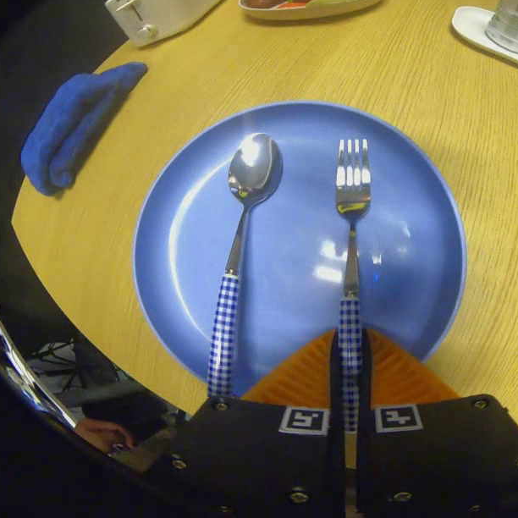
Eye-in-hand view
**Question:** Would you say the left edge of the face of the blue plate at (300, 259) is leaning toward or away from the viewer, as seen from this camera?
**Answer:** Away.

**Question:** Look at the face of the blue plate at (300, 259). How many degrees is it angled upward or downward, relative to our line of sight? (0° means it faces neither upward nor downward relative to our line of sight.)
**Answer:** Up by 4°.

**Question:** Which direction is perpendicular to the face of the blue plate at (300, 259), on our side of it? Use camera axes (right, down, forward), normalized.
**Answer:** (-0.35, -0.08, -0.93)

